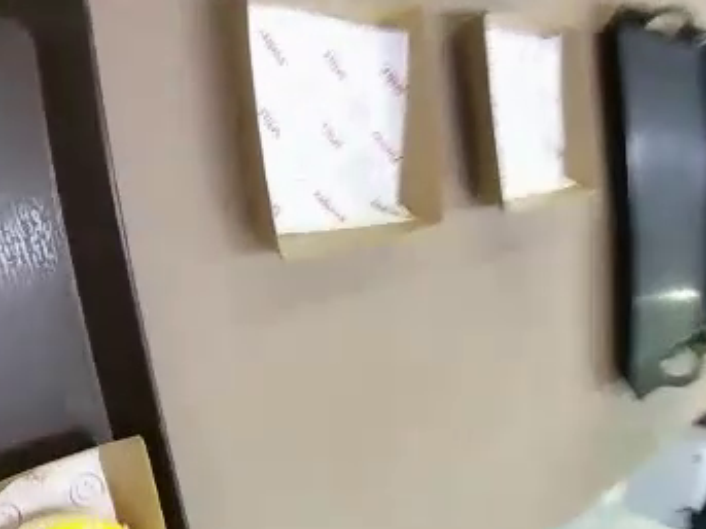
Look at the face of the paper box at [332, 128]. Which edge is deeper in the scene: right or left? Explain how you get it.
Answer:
Normal (right, down, forward): x=0.68, y=0.06, z=-0.73
Result: Right
